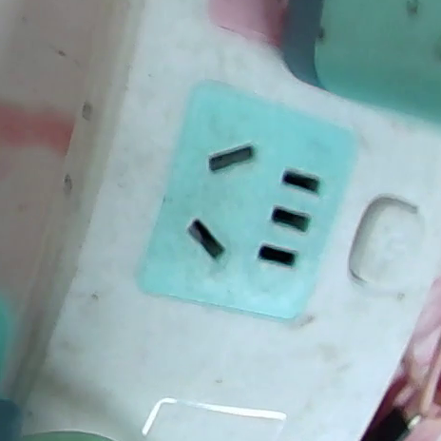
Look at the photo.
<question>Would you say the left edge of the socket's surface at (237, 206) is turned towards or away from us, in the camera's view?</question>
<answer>Towards.</answer>
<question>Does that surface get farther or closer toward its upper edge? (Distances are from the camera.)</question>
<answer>Closer.</answer>
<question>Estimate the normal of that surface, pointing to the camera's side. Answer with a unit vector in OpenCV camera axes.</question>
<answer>x=0.33, y=0.27, z=-0.91</answer>
